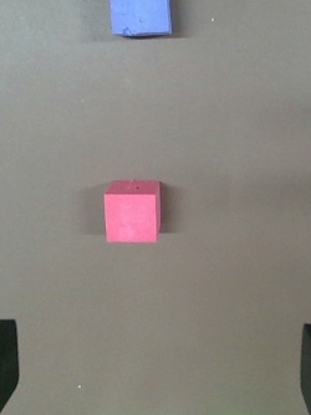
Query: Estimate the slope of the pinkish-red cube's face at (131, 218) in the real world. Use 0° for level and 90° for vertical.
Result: 2 degrees
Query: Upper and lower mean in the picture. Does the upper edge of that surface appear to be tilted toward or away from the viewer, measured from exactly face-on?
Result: toward the viewer
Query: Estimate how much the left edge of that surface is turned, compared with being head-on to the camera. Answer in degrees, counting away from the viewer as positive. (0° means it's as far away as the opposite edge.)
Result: 8
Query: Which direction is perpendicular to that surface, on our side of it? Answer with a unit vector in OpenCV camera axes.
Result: x=-0.08, y=0.33, z=-0.94
